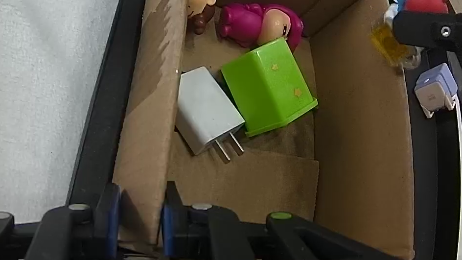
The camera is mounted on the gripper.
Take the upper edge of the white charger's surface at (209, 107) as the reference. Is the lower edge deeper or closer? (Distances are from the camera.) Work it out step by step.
Normal (right, down, forward): (0.40, -0.25, -0.88)
Result: Closer
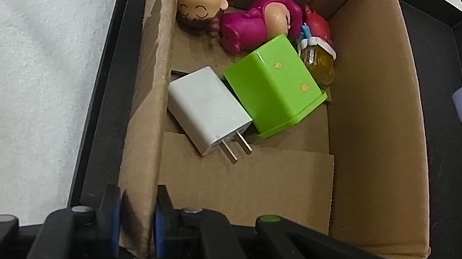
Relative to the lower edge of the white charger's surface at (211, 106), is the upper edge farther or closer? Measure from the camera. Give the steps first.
Normal (right, down, forward): (0.28, -0.27, -0.92)
Result: Farther
